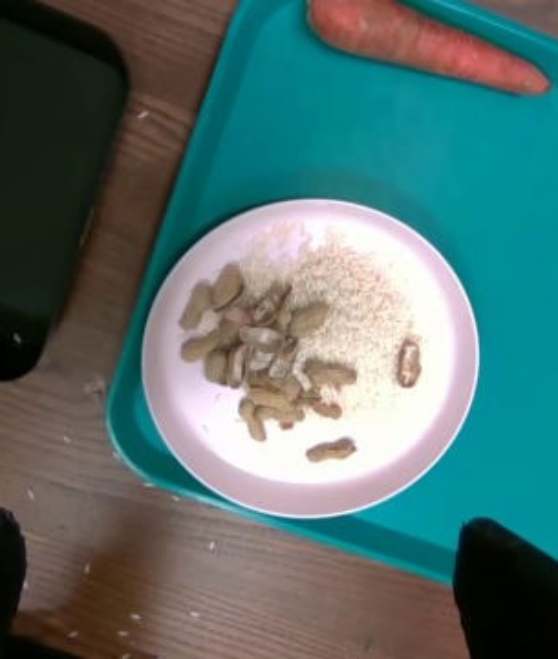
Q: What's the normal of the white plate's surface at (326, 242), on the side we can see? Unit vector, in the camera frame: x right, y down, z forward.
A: [0.02, 0.28, -0.96]
